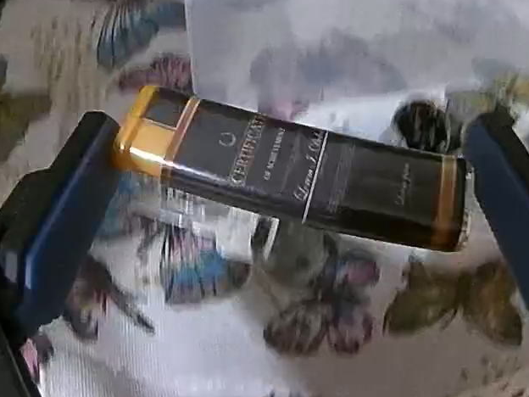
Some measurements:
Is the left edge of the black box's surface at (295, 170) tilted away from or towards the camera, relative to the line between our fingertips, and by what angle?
towards the camera by 3°
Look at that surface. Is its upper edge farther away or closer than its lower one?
farther away
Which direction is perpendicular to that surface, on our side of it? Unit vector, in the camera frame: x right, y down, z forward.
(0.03, -0.41, -0.91)
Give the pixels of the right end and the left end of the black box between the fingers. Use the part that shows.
(470, 211) and (121, 120)
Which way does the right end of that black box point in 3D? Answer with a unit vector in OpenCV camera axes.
(0.96, 0.27, -0.09)
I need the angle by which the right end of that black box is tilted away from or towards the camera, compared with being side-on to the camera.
towards the camera by 3°
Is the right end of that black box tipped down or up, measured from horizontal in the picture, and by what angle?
down by 15°
